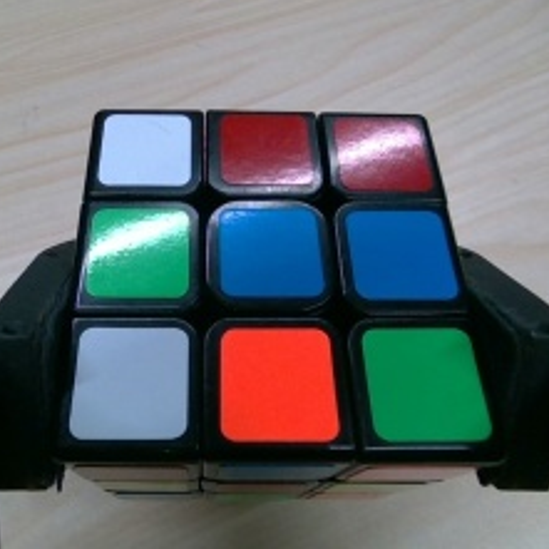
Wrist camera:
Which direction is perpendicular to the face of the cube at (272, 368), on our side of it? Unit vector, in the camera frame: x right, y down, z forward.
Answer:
(0.11, -0.47, -0.87)
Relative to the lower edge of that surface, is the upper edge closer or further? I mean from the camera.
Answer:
Further
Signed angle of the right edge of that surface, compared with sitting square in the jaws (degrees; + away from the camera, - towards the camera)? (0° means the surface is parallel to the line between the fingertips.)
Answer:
0
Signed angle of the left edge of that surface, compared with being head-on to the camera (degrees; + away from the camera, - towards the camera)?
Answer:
-7
